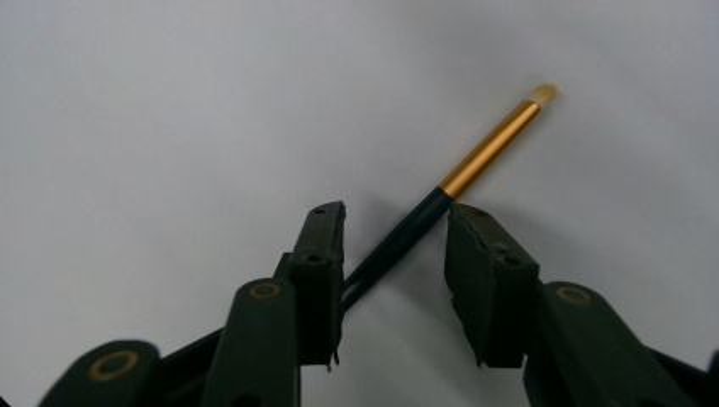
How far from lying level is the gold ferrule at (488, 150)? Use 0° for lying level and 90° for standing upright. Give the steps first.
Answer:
Ends: upper (535, 103); lower (446, 192)
Axis, lower to upper (right, down, forward): [0.68, -0.72, -0.18]
Up: [-0.12, 0.05, -0.99]
Result: 3°
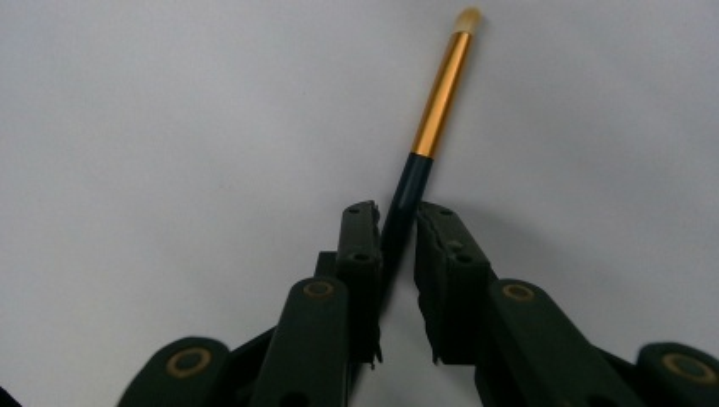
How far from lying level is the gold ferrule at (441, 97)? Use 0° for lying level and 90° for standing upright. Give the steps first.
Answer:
Ends: upper (463, 32); lower (421, 155)
Axis, lower to upper (right, down, forward): [0.31, -0.94, -0.11]
Up: [-0.11, 0.09, -0.99]
Result: 1°
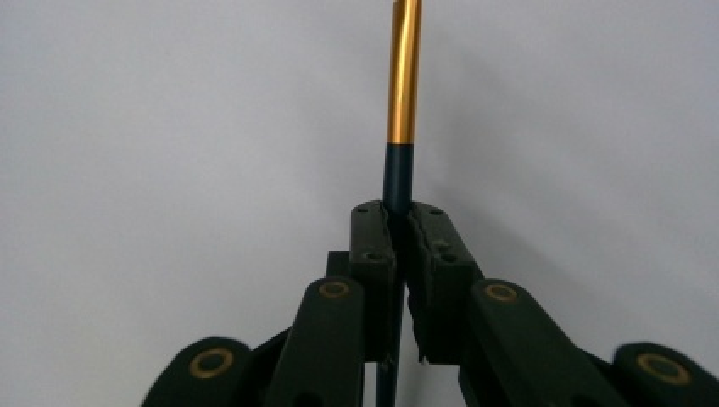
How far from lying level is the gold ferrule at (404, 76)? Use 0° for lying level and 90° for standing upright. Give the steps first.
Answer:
Ends: lower (399, 143); upper (409, 0)
Axis, upper to lower (right, down, forward): [-0.04, 0.97, 0.24]
Up: [-0.10, -0.13, -0.99]
Result: 21°
